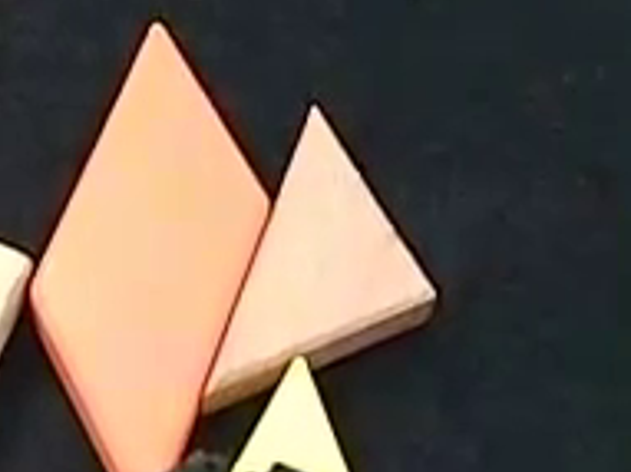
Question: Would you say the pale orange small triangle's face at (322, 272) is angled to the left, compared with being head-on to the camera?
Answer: No

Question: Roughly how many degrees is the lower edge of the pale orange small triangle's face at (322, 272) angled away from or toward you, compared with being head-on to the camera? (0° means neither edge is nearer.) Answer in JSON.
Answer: {"direction": "toward", "degrees": 28}

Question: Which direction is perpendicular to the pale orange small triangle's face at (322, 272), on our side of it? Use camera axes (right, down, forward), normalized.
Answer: [0.15, -0.49, -0.86]

